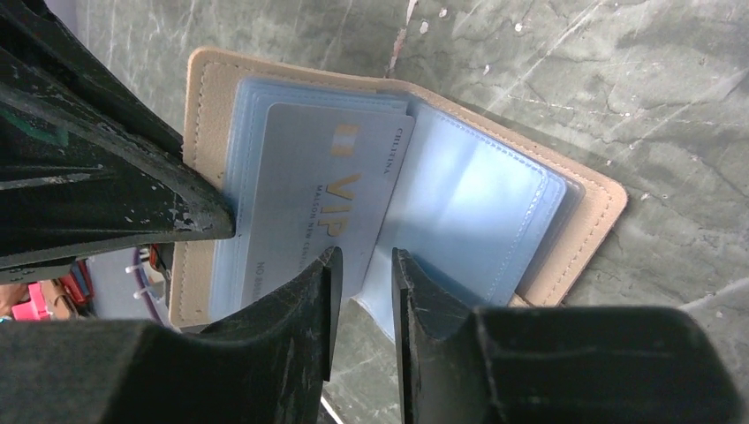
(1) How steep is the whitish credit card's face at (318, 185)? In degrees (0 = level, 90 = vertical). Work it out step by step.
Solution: Normal (right, down, forward): x=0.48, y=0.53, z=-0.70
Up: x=-0.68, y=0.16, z=-0.71
Result: 75°.
